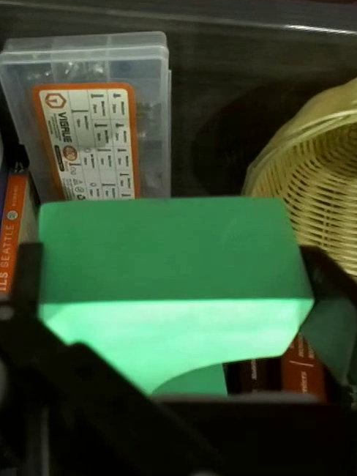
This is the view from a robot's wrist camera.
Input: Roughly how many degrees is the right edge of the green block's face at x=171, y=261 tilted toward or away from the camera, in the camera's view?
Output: 9 degrees away from the camera
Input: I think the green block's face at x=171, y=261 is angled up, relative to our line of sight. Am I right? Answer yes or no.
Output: Yes
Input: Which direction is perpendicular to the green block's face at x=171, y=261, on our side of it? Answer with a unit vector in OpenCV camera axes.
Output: x=0.13, y=-0.64, z=-0.76
